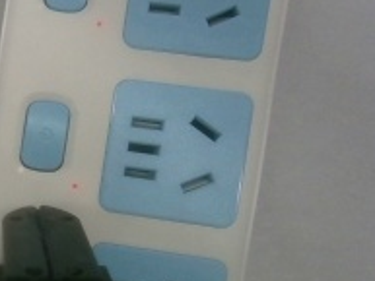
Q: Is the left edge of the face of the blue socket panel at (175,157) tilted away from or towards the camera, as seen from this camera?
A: Towards.
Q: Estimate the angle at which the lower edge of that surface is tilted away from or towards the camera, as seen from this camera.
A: Towards by 7 deg.
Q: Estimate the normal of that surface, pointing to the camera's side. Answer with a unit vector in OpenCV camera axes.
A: x=0.31, y=-0.16, z=-0.94
